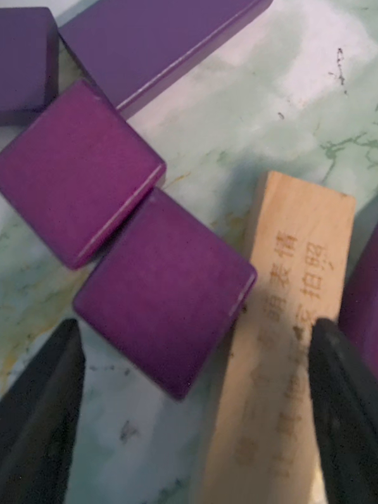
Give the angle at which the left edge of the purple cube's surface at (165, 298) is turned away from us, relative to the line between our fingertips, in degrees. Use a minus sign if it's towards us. -6
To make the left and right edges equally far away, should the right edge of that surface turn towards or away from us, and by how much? Turn it towards us by 3 degrees
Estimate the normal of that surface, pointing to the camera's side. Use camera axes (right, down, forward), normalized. (0.11, 0.04, -0.99)
